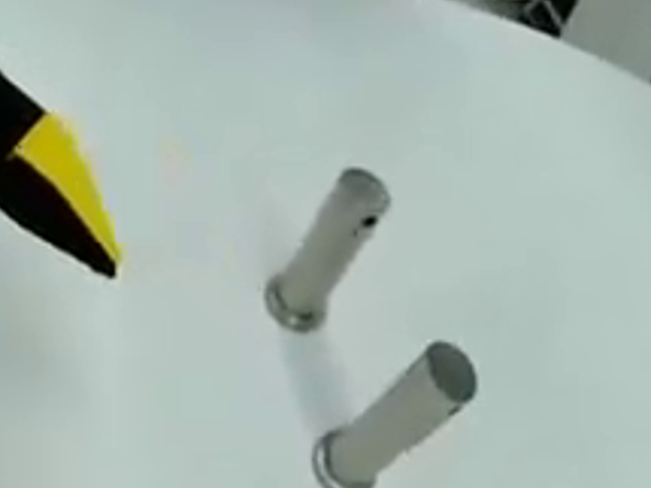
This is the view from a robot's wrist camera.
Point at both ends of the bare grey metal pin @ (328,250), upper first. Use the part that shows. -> (372,174) and (281,324)
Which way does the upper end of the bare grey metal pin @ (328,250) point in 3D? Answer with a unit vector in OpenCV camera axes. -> (0.42, -0.66, -0.63)
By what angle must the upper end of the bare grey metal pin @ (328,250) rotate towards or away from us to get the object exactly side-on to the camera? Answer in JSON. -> {"turn": "away", "degrees": 40}
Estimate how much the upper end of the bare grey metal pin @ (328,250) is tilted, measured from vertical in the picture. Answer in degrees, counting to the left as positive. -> -31
